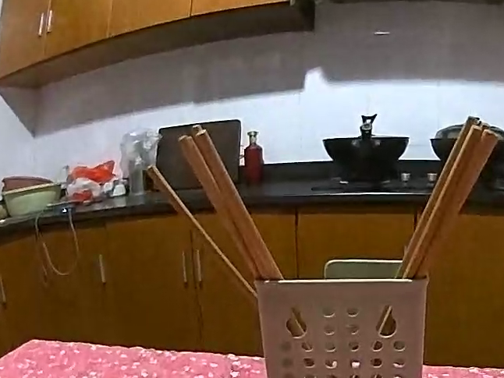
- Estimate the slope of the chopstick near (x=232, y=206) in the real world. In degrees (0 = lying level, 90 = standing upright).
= 63°
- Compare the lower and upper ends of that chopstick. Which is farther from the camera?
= lower
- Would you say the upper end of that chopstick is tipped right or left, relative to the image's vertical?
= left
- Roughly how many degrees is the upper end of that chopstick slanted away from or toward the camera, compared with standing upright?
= toward by 7°
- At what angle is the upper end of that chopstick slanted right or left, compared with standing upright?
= left by 26°
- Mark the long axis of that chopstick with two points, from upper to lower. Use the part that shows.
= (x=191, y=129) and (x=275, y=282)
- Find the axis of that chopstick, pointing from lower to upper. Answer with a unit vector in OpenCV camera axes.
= [-0.47, -0.87, -0.16]
